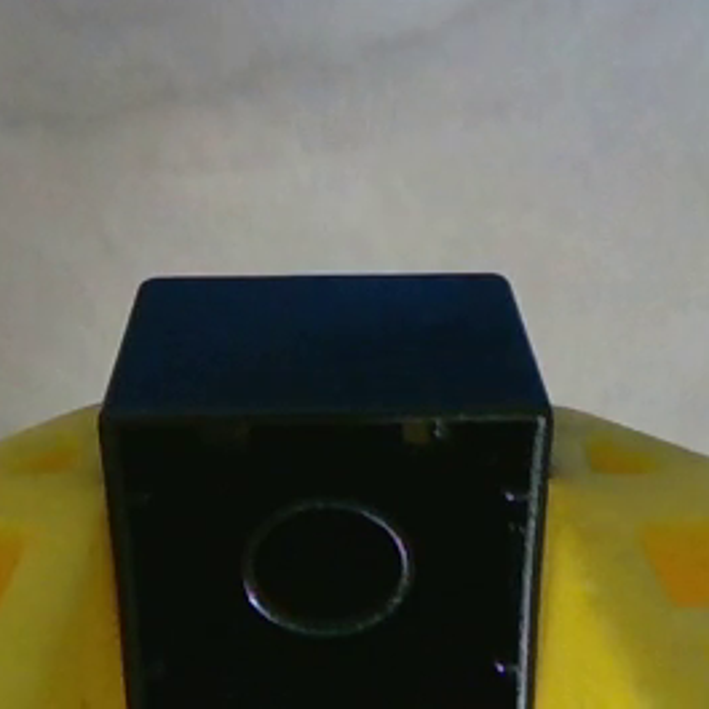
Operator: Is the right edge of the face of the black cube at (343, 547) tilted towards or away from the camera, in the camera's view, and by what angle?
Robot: 2 degrees away
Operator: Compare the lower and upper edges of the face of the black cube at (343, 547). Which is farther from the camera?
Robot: lower
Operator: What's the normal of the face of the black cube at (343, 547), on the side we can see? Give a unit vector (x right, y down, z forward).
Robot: x=0.03, y=0.56, z=-0.83
